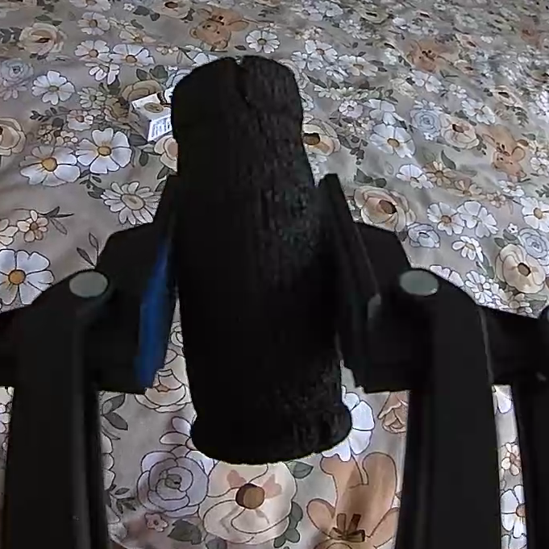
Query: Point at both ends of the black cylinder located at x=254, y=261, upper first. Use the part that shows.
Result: x=233, y=58 and x=278, y=461
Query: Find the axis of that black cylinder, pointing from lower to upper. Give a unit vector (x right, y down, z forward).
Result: (-0.12, -0.99, 0.04)
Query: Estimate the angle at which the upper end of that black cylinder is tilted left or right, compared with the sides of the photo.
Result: Left by 6 degrees
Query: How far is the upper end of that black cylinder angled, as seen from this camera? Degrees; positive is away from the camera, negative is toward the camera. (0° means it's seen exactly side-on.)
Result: 5
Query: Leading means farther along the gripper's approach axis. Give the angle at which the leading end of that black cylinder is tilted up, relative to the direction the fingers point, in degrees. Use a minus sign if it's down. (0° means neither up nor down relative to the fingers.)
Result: 49
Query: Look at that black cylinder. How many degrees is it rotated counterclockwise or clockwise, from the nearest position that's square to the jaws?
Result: Counterclockwise by 8 degrees
